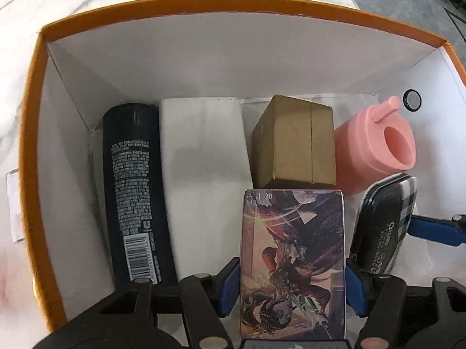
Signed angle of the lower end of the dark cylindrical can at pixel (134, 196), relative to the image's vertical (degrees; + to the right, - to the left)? 7
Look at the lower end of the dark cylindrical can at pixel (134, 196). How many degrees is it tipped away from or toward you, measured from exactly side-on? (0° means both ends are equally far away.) 16 degrees toward
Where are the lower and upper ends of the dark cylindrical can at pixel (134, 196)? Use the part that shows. (151, 289) and (129, 103)
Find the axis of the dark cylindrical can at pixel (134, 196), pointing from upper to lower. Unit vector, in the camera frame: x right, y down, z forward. x=0.19, y=0.94, z=-0.27
